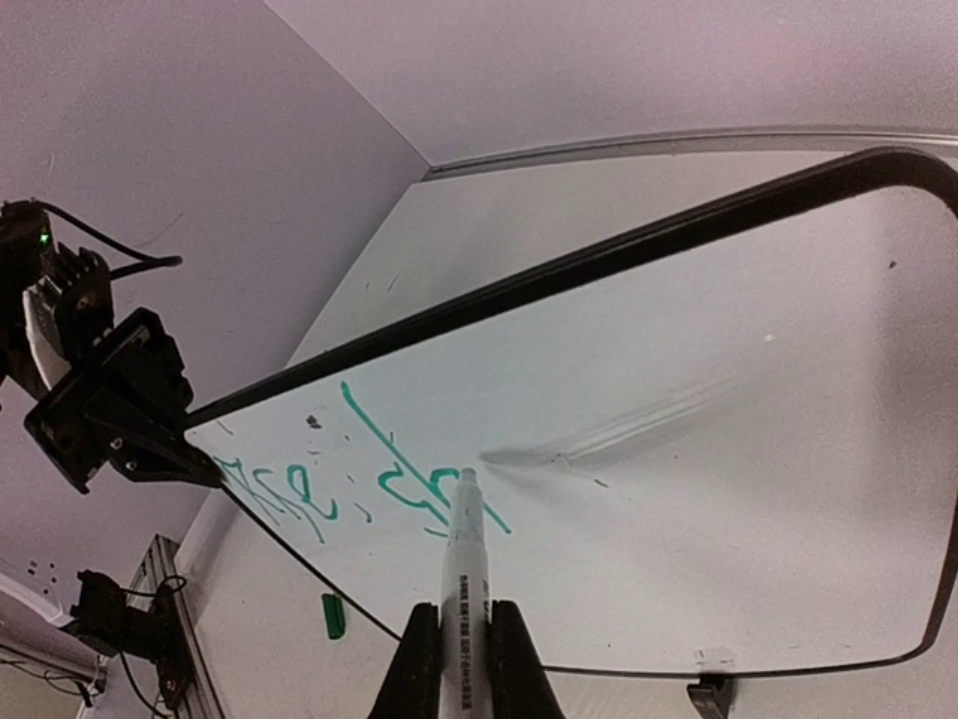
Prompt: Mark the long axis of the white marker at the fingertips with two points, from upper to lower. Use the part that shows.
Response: [468, 469] and [465, 718]

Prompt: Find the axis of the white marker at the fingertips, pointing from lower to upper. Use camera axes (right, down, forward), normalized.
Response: [-0.02, -0.22, 0.97]

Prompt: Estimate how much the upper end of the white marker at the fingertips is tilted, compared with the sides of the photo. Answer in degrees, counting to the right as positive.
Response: 1

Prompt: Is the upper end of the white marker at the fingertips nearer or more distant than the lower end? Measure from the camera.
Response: More distant.

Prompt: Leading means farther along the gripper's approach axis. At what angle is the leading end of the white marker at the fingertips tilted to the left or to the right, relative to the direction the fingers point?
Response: 0 deg.

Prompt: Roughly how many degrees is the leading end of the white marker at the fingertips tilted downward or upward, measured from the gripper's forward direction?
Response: 13 deg down.

